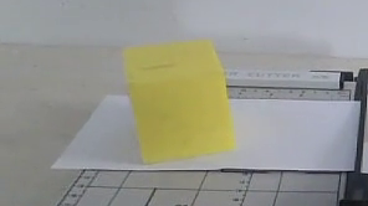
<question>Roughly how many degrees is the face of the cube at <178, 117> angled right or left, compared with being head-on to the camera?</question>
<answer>8° right</answer>
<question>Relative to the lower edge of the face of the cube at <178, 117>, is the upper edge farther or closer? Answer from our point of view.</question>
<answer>closer</answer>
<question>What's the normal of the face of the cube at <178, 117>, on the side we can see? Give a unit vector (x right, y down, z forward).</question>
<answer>[0.13, 0.39, -0.91]</answer>
